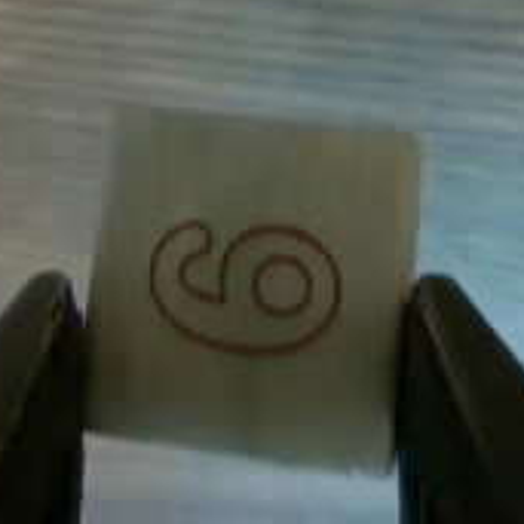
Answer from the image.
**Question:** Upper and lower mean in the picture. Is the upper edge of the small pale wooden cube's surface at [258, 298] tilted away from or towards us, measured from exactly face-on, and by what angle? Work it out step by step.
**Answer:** Normal (right, down, forward): [-0.06, 0.13, -0.99]
Result: Towards by 9 degrees

